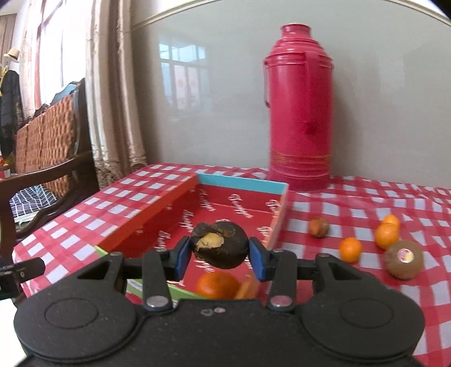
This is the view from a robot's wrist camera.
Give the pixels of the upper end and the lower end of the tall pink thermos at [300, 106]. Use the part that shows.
[291, 23] and [299, 191]

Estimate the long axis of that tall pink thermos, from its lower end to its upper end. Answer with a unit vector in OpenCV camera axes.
(-0.09, -0.92, -0.39)

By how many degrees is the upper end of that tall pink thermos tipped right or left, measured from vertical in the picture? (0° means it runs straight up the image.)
3° left

